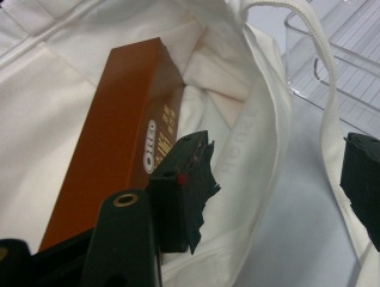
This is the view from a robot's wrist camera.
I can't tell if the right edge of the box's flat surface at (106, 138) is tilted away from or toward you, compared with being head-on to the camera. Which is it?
toward
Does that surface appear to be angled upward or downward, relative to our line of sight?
up
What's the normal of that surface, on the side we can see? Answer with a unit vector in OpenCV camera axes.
[-0.37, -0.51, -0.78]
